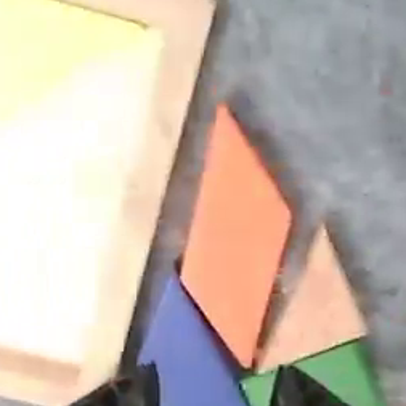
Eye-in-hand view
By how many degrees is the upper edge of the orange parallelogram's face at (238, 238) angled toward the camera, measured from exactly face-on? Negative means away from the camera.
21
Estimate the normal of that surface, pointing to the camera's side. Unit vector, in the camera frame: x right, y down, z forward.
(-0.03, 0.31, -0.95)
